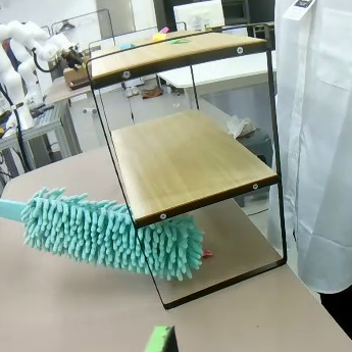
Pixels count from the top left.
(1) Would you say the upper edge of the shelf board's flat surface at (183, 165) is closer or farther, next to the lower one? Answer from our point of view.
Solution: farther
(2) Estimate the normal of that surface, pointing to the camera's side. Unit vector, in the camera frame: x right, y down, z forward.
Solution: x=-0.21, y=-0.88, z=-0.43
